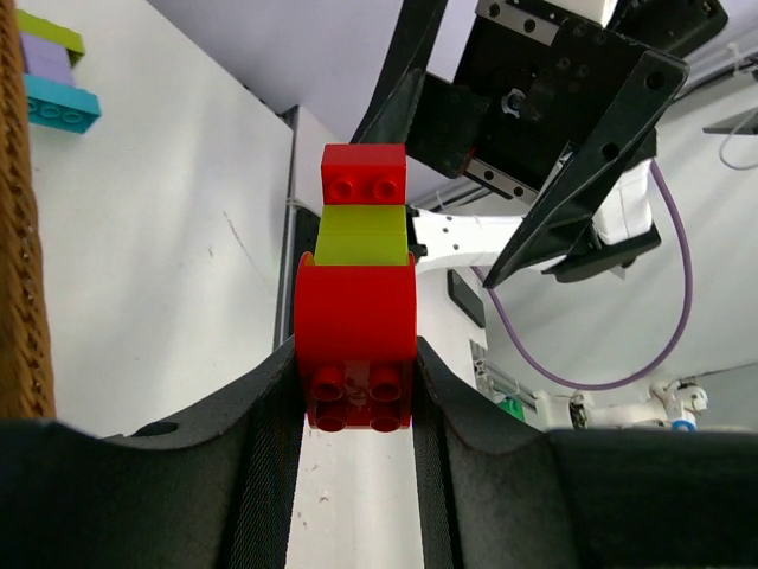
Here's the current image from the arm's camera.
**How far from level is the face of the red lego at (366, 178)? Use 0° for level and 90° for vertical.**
71 degrees

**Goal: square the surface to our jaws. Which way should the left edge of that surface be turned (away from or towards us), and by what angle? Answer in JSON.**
{"turn": "towards", "degrees": 1}

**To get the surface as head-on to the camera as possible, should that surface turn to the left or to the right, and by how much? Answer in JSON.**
{"turn": "right", "degrees": 3}

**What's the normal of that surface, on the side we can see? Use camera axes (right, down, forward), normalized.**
x=-0.03, y=0.32, z=-0.95

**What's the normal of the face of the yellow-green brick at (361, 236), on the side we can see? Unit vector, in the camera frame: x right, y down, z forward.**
x=0.02, y=-0.73, z=-0.68

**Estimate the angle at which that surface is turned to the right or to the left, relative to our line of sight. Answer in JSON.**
{"direction": "none", "degrees": 0}

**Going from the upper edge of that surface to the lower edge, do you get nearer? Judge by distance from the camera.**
yep

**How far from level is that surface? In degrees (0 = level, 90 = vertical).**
54 degrees

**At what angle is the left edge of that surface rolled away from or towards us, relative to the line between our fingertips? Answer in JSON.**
{"direction": "towards", "degrees": 1}

